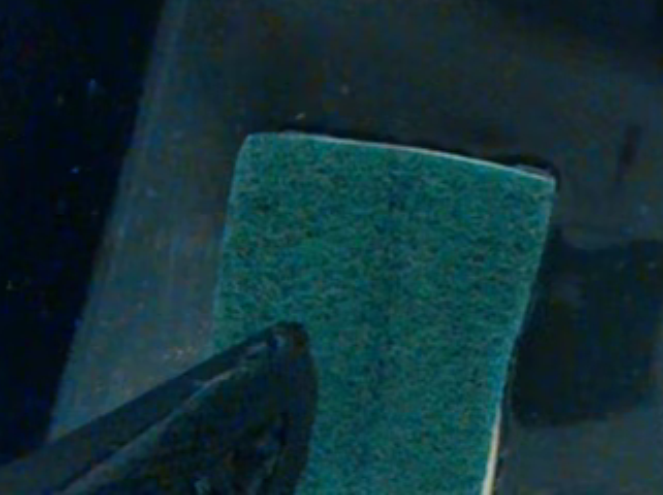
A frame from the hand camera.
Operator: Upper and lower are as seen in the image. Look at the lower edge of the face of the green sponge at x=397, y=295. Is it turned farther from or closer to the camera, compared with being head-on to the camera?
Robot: farther
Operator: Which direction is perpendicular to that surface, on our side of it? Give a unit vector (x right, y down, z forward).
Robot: [-0.18, 0.12, -0.98]
